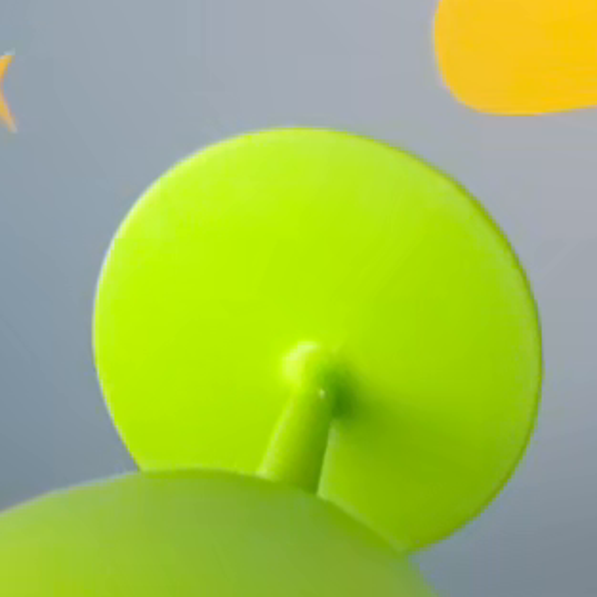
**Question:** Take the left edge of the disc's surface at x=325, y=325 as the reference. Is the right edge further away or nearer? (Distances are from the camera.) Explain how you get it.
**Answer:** Normal (right, down, forward): (-0.30, 0.20, -0.93)
Result: Nearer

